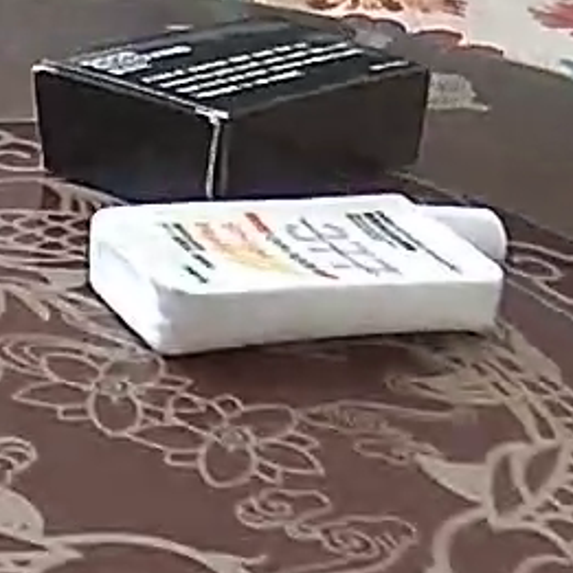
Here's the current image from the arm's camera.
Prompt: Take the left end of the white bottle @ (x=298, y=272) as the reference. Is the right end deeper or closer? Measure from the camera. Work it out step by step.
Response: Ends: right (x=506, y=267); left (x=90, y=290)
Axis, left to right (right, down, forward): x=0.89, y=-0.10, z=0.45
Result: Deeper

